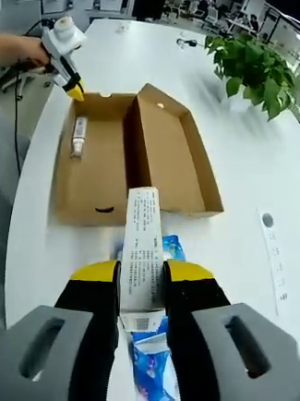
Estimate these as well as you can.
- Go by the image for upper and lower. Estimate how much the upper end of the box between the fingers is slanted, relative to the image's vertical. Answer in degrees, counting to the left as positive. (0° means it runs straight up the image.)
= -2
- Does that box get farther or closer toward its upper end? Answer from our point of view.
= Farther.
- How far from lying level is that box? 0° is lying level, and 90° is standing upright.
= 20 degrees.
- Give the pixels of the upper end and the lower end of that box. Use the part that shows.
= [144, 187] and [139, 331]
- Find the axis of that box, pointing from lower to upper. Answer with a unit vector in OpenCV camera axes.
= x=0.00, y=-0.69, z=0.72
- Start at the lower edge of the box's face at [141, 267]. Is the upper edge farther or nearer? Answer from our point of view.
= Farther.
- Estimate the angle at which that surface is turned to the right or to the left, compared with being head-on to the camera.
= To the left by 2 degrees.
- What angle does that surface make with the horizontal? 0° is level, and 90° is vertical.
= 24 degrees.
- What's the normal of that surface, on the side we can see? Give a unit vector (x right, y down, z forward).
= x=0.00, y=-0.73, z=-0.68
